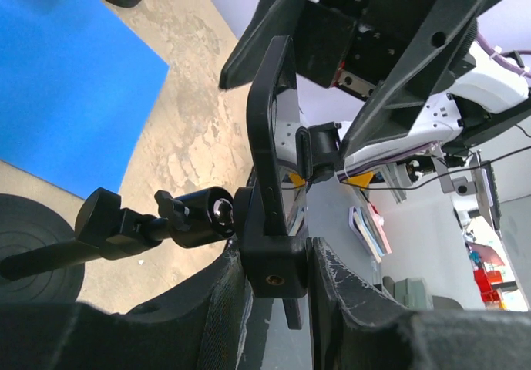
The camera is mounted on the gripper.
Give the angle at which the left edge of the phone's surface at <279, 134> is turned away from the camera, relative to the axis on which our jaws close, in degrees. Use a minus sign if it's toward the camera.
-80
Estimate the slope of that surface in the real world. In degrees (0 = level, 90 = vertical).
22°
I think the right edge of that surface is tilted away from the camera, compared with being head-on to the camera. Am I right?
yes
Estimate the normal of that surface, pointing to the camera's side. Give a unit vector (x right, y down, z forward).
x=0.96, y=-0.02, z=-0.27
